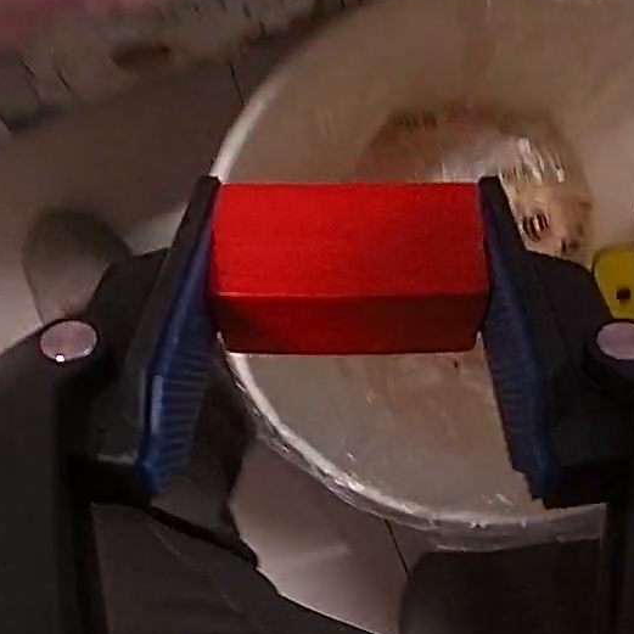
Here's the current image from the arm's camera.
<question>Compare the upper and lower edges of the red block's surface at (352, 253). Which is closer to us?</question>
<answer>The lower edge.</answer>
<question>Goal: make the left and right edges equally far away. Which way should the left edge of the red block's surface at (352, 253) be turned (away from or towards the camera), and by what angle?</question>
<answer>Turn it 2° towards the camera.</answer>
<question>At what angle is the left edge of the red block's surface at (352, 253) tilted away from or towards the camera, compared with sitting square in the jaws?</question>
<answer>2° away from the camera.</answer>
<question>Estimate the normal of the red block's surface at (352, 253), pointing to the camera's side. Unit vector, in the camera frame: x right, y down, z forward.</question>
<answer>(-0.07, -0.35, -0.94)</answer>
